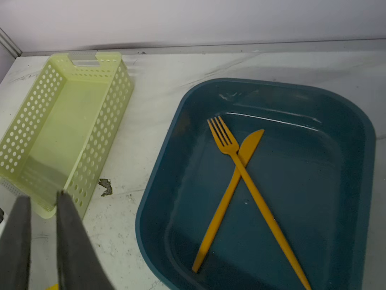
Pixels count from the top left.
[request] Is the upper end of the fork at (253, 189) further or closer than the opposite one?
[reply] further
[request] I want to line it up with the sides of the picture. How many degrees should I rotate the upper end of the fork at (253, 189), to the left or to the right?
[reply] turn it 29 degrees right
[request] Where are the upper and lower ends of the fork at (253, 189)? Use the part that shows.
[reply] (213, 117) and (309, 289)
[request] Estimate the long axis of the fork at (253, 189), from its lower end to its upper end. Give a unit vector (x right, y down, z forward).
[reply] x=-0.30, y=-0.83, z=0.47
